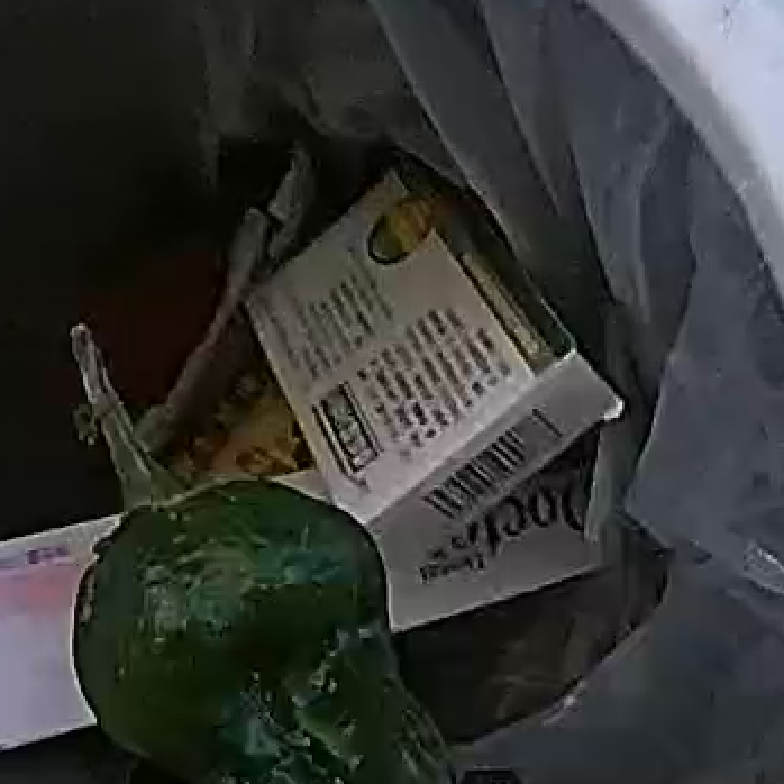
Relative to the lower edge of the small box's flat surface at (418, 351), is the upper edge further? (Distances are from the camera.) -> Yes
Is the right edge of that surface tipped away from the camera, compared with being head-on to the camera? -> No
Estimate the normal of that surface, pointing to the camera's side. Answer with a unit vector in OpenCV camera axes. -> (-0.48, -0.14, -0.87)
